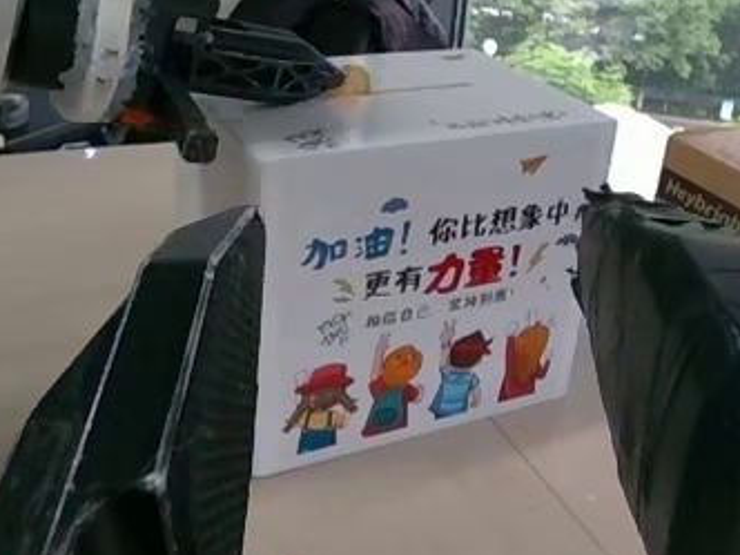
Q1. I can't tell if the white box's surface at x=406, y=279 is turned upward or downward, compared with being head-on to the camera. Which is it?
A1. downward

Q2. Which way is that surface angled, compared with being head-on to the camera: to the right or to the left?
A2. to the right

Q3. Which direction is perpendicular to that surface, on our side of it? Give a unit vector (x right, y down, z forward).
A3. (0.45, 0.51, -0.74)

